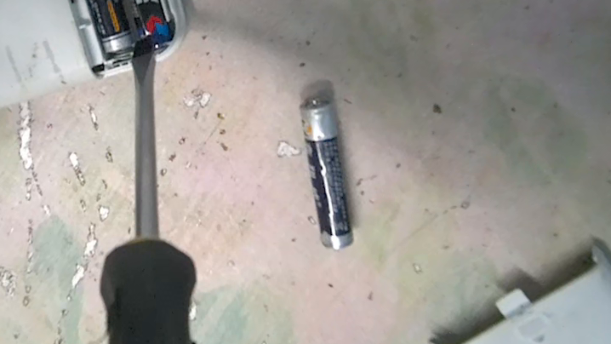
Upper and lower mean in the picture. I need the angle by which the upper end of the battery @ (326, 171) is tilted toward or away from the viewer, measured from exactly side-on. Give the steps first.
Ends: upper (315, 96); lower (339, 249)
Axis, lower to upper (right, down, forward): x=-0.14, y=-0.94, z=-0.32
Result: 19 deg toward the viewer.

